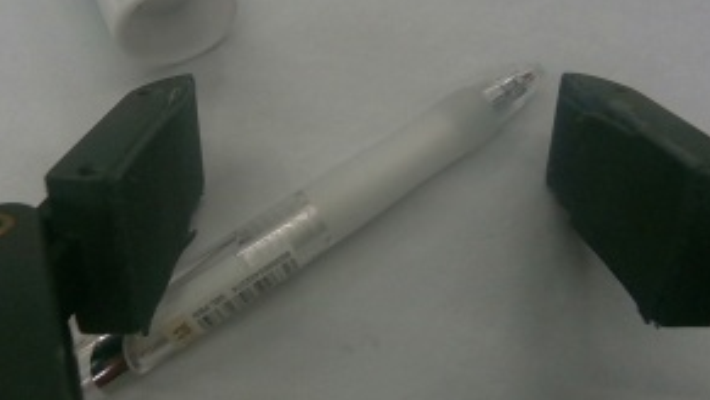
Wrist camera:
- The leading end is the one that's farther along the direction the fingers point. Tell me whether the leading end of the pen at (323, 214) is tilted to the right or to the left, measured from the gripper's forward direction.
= To the right
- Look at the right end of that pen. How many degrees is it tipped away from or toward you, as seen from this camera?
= Away from me by 5°
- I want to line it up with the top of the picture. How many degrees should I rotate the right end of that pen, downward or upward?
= Turn it downward by 34°
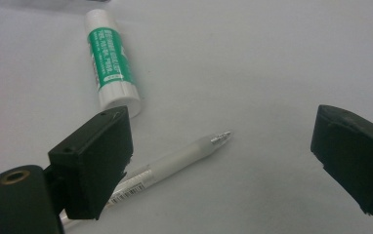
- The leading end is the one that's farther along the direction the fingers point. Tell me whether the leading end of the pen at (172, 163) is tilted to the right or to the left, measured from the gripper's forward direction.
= To the right
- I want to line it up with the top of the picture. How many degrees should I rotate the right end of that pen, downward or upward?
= Turn it downward by 28°
